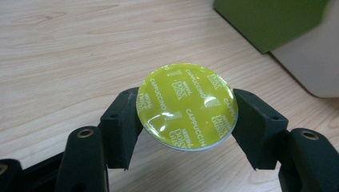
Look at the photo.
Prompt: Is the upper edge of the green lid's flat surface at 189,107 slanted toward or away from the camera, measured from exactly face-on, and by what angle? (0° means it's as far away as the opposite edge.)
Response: Away from the camera by 31 deg

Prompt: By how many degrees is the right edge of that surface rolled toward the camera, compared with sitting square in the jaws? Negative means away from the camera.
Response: 1

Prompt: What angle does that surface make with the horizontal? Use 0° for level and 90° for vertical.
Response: 8 deg

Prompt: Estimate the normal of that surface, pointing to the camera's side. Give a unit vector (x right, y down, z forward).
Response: x=-0.01, y=-0.56, z=-0.83

